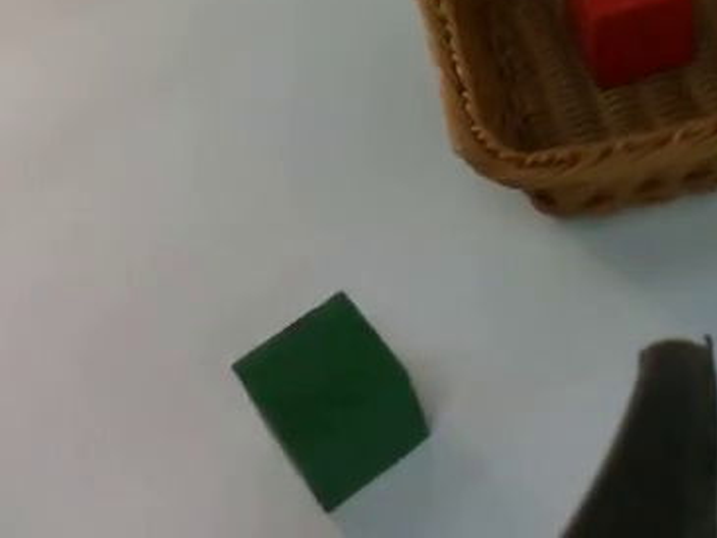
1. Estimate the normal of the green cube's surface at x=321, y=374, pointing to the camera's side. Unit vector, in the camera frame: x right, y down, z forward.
(-0.22, -0.54, -0.81)
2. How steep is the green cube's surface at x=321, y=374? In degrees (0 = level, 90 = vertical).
1 degree
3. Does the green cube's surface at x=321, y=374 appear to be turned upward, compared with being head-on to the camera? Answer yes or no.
yes
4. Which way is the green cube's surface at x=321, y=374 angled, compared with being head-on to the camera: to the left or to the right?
to the left
